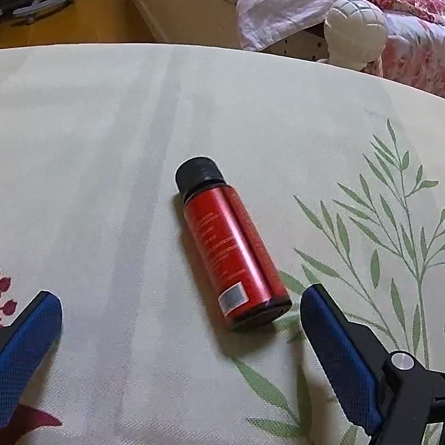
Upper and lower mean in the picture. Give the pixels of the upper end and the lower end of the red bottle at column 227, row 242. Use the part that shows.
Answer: column 191, row 158 and column 261, row 326
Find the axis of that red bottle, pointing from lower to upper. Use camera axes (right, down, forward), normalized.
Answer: (-0.34, -0.80, 0.49)
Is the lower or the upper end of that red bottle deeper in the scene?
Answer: upper
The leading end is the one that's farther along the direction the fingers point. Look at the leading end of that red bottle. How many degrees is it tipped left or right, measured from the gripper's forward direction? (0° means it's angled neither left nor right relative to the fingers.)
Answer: 19° left
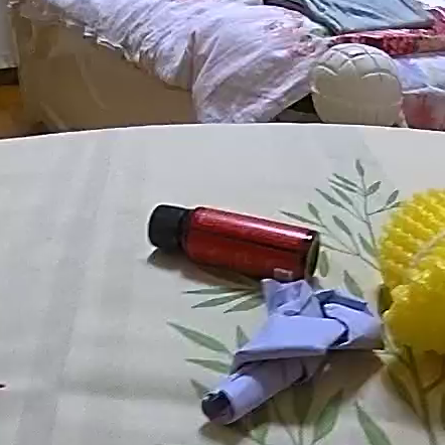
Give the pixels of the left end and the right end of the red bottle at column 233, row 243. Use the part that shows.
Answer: column 147, row 227 and column 318, row 261
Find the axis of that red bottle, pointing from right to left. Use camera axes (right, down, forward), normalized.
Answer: (-0.92, -0.16, 0.35)
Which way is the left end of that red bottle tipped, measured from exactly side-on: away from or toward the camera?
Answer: away
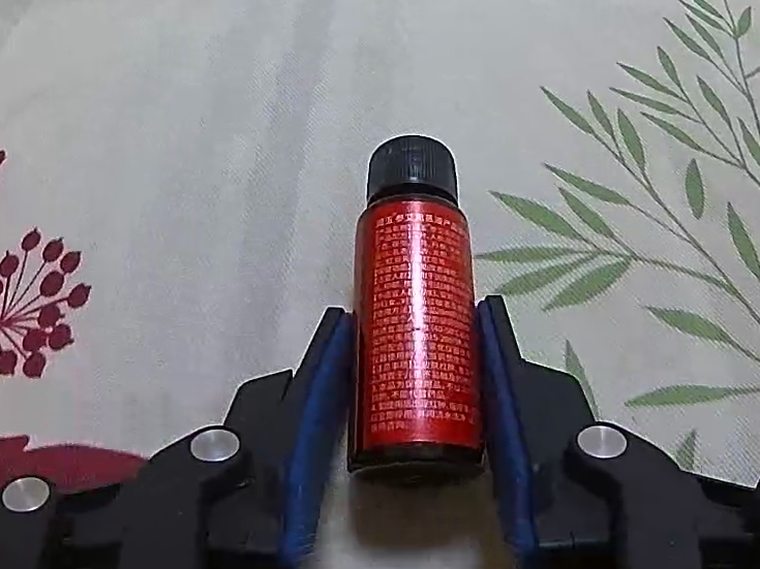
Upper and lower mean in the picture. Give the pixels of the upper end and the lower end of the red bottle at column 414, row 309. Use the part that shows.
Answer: column 411, row 136 and column 417, row 481
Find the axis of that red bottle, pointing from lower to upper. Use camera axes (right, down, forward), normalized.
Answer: (0.02, -0.83, 0.56)
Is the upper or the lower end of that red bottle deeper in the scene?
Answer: upper
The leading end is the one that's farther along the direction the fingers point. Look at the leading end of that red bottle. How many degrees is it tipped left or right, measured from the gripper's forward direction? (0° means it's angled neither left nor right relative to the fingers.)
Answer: 0°
